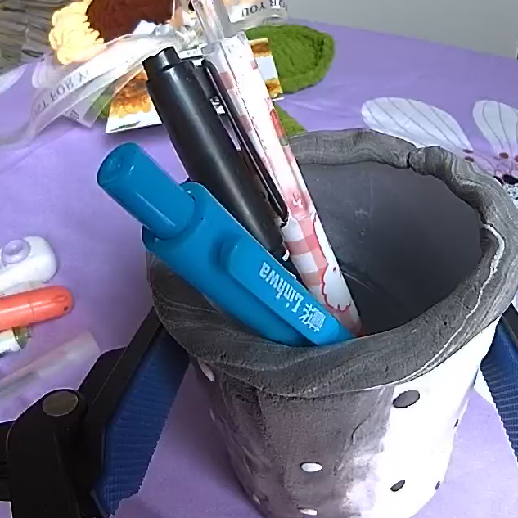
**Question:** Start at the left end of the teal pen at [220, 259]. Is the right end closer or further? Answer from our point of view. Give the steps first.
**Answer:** Ends: right [338, 355]; left [107, 156]
Axis, left to right (right, down, forward): x=0.64, y=0.57, z=0.51
Result: Further.

